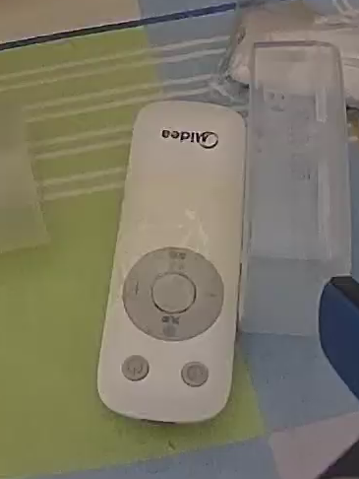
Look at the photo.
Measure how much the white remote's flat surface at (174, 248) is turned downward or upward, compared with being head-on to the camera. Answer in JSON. {"direction": "up", "degrees": 25}
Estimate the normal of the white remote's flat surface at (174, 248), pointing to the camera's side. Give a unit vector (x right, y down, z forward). x=0.03, y=-0.43, z=-0.90
